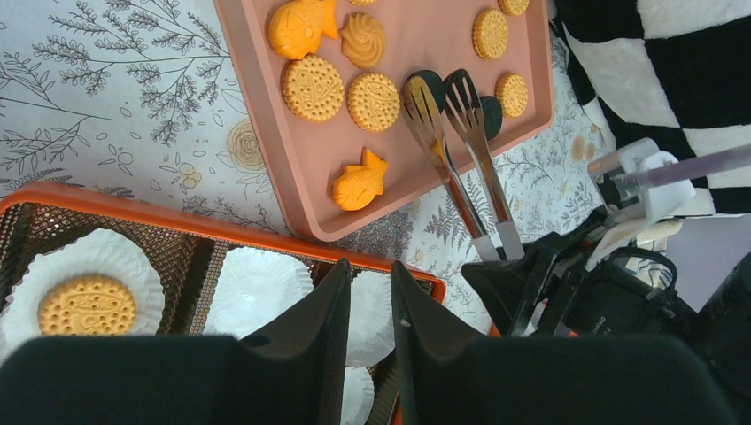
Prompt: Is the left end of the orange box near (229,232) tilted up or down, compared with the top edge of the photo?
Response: up

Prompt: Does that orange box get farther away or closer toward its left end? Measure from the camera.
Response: closer

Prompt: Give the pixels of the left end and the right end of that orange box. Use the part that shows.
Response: (6,184) and (391,266)

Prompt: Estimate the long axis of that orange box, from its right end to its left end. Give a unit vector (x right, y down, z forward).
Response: (-0.78, -0.24, -0.57)

